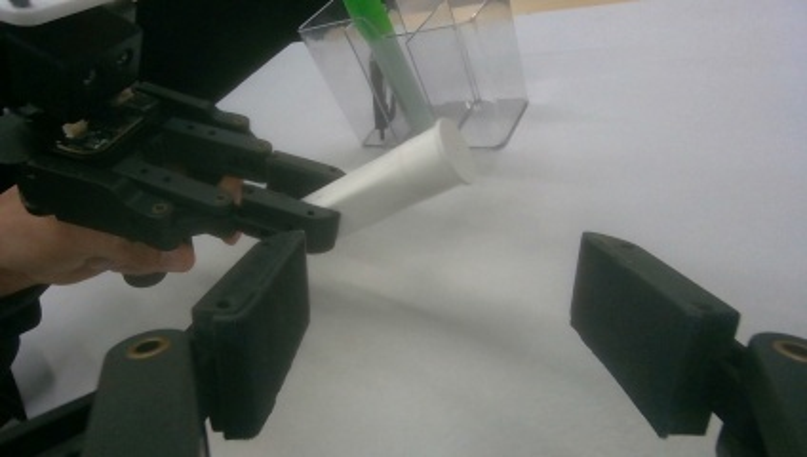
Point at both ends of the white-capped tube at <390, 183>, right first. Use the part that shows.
<467, 146> and <314, 219>

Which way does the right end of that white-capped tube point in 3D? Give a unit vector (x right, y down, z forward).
x=0.78, y=-0.31, z=-0.54

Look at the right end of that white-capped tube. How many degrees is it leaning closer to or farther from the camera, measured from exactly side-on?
closer by 34°

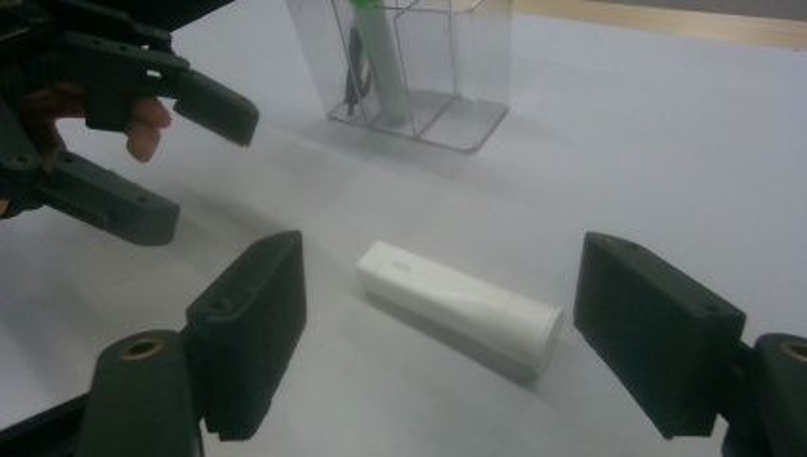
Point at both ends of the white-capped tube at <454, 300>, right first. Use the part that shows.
<555, 345> and <361, 258>

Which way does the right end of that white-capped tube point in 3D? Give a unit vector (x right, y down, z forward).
x=0.79, y=0.29, z=-0.54

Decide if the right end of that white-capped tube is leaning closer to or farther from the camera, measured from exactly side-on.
closer

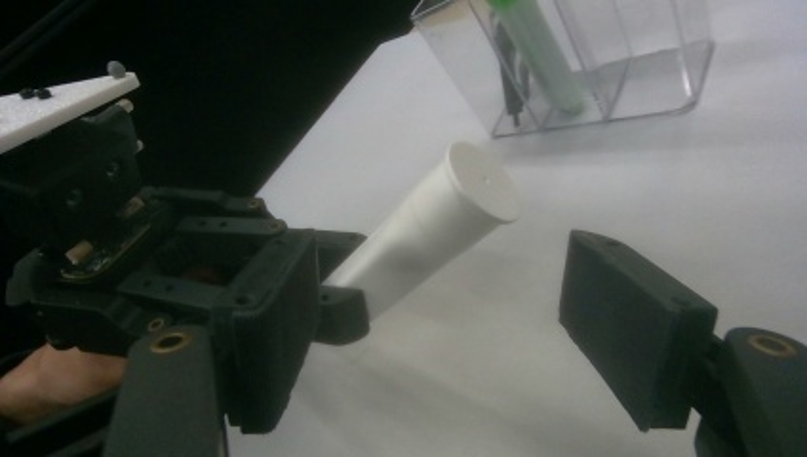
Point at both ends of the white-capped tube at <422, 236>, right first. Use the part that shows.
<501, 167> and <344, 303>

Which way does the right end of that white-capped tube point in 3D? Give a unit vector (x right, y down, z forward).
x=0.57, y=-0.53, z=-0.62

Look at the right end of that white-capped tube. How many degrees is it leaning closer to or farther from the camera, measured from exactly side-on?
closer by 40°

